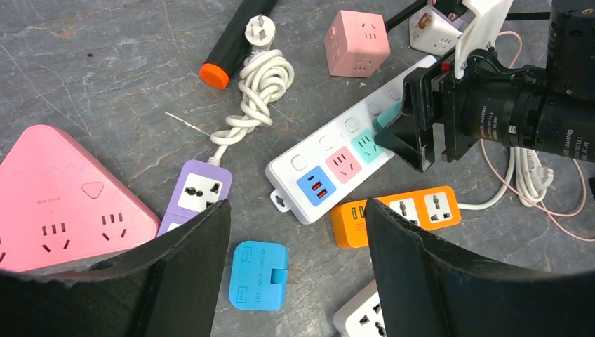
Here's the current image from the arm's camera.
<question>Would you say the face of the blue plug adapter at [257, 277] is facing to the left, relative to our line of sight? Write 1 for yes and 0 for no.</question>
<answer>0</answer>
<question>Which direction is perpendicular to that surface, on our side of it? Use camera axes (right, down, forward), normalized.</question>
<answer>[0.27, -0.26, -0.93]</answer>
